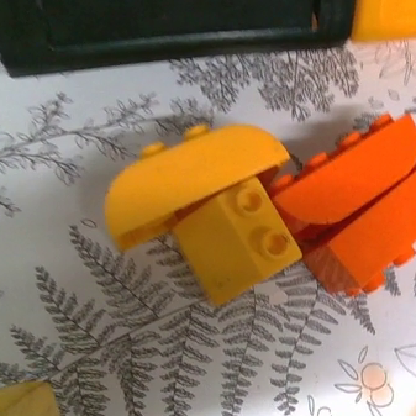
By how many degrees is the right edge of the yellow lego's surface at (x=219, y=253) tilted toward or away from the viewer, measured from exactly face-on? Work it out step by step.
Normal (right, down, forward): (-0.52, 0.20, -0.83)
Result: toward the viewer by 32°
